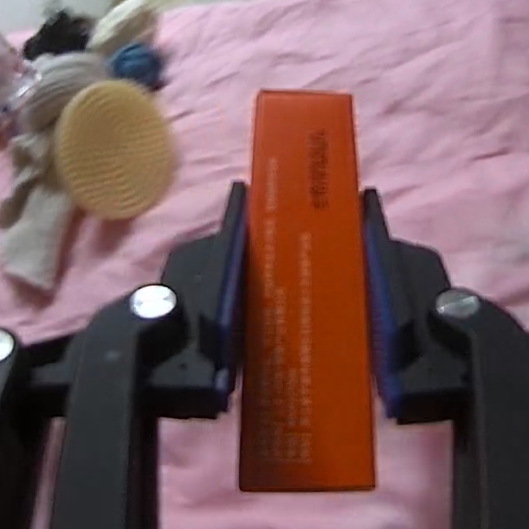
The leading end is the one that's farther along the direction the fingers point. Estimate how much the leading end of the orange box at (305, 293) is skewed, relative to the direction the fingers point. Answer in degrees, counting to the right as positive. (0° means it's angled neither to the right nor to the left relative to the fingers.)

0

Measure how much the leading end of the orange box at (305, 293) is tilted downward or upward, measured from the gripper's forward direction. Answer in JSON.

{"direction": "up", "degrees": 33}

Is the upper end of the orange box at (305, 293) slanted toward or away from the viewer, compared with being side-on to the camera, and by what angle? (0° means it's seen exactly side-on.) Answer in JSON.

{"direction": "away", "degrees": 22}

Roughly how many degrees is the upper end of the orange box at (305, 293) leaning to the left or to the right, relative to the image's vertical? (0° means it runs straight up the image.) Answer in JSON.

{"direction": "none", "degrees": 0}

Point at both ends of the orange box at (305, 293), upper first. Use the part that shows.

(305, 91) and (305, 492)

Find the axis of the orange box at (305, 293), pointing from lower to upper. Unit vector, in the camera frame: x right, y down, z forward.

[0.04, -0.92, 0.38]

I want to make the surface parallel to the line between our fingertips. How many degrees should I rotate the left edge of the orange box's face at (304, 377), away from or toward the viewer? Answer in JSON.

{"turn": "away", "degrees": 2}

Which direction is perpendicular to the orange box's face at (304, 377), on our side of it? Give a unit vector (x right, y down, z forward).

[-0.02, -0.34, -0.94]

